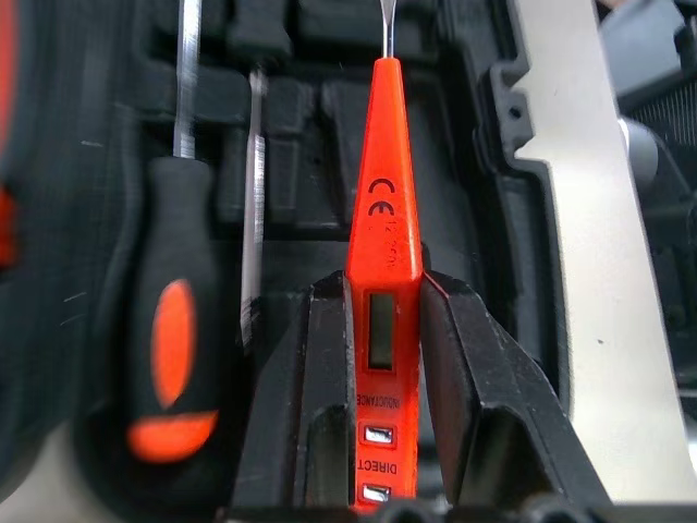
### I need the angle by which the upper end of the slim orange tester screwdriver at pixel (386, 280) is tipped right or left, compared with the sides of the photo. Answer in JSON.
{"direction": "right", "degrees": 1}

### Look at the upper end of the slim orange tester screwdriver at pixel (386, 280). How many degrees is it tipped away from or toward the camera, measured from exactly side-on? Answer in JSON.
{"direction": "away", "degrees": 3}

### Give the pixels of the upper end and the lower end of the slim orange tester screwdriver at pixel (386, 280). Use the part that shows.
(388, 56) and (384, 512)

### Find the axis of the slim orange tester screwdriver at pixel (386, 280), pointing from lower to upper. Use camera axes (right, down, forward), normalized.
[0.02, -1.00, 0.08]

